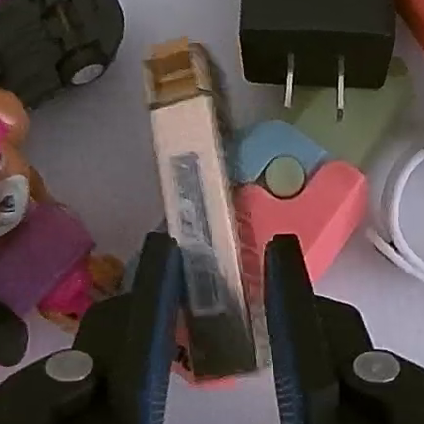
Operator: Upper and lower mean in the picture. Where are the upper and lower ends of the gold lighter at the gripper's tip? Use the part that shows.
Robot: column 173, row 40 and column 230, row 376
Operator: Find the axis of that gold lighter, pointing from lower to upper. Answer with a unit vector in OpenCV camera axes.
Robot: x=-0.16, y=-0.97, z=0.17
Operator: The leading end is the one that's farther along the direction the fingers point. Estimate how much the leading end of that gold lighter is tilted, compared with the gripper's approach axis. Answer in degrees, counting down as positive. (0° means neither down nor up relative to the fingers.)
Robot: -54
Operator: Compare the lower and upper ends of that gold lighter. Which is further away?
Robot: the upper end
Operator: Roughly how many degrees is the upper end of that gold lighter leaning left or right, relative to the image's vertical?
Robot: left by 9 deg
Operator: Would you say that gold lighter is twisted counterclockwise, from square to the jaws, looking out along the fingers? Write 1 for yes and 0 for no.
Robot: 1
